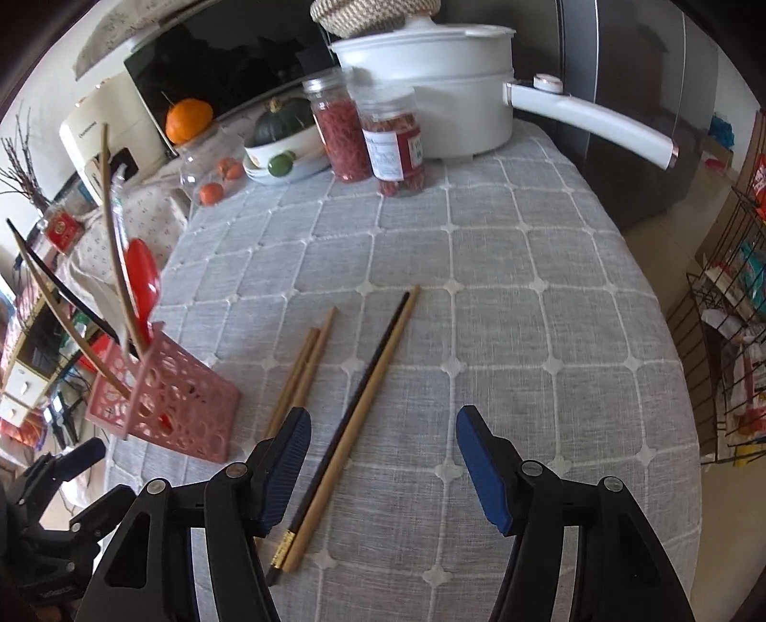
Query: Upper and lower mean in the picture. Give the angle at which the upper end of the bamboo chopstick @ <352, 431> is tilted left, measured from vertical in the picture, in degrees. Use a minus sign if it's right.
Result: -25
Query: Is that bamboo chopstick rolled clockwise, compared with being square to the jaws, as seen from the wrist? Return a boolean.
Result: true
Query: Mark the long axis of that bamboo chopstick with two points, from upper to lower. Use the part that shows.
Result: <418, 285> and <286, 572>
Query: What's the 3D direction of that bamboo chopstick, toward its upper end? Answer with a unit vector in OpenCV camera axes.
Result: x=0.39, y=-0.79, z=0.48
